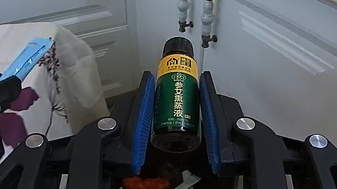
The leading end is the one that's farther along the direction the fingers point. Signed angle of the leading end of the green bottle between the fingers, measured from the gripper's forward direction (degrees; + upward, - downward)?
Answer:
24
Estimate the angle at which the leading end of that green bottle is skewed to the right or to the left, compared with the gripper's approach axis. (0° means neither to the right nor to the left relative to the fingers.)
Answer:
To the right by 3 deg
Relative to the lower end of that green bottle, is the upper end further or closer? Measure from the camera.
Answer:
Further
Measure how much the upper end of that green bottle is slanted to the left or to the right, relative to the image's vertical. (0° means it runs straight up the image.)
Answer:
To the right by 3 deg
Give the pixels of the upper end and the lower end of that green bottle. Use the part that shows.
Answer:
column 180, row 36 and column 174, row 152
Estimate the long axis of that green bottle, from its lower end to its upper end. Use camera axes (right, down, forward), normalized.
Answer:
(0.07, -0.84, 0.54)
